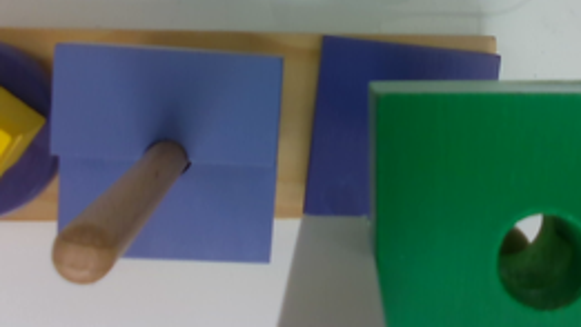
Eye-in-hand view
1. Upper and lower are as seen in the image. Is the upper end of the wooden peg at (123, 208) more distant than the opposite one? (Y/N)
Y
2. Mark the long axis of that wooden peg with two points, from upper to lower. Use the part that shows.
(178, 145) and (63, 277)
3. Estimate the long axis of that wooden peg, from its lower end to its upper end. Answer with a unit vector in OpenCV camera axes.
x=0.04, y=-0.25, z=0.97
